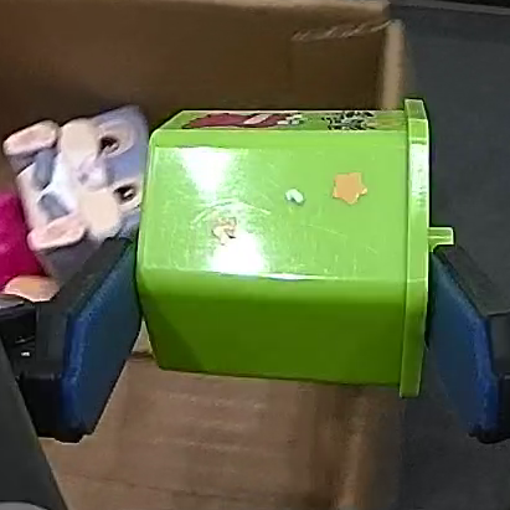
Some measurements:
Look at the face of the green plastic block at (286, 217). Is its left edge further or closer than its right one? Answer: further
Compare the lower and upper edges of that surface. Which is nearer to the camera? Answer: lower
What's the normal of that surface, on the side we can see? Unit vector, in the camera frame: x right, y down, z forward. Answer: [-0.20, -0.29, -0.94]
